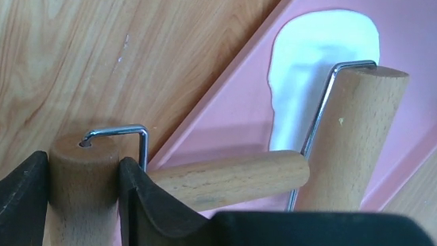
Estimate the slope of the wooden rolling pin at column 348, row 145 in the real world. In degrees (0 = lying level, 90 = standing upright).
0°

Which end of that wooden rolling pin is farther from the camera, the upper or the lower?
lower

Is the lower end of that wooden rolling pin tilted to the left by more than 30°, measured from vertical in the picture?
no

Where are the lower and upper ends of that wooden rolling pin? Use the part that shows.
column 323, row 220 and column 375, row 65

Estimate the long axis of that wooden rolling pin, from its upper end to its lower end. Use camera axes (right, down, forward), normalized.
x=-0.15, y=0.92, z=0.36

